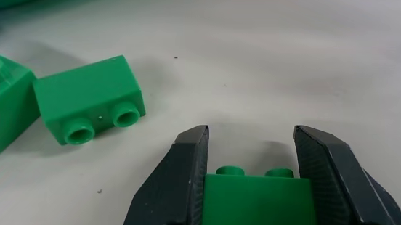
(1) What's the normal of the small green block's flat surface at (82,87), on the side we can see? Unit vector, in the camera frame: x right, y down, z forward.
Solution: [0.01, -0.58, -0.81]
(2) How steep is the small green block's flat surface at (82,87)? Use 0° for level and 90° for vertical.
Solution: 3 deg
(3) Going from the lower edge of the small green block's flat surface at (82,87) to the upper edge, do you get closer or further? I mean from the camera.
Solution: Further
